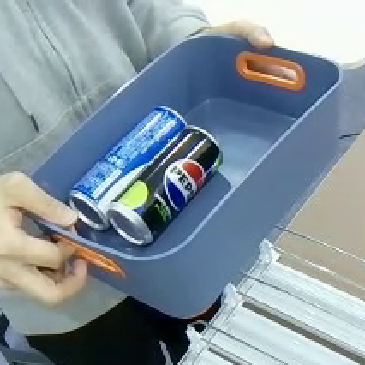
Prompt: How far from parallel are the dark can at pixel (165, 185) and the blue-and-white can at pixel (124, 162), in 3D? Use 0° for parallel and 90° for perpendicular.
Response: 5°

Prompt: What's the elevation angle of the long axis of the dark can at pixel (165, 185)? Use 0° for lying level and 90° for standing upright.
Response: 2°

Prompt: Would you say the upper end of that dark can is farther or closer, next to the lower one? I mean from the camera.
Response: Farther

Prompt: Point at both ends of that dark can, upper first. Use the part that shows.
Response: (211, 137) and (121, 235)

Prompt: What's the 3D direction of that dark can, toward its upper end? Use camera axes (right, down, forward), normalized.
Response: x=0.58, y=-0.64, z=0.50

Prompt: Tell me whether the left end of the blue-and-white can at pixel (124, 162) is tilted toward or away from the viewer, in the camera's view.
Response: Toward the viewer

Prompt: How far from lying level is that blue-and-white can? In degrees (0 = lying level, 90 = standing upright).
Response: 1°

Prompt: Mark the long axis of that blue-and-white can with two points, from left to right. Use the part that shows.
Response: (74, 213) and (176, 112)

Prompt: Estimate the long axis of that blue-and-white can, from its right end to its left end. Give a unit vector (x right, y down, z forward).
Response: x=-0.62, y=0.66, z=-0.43

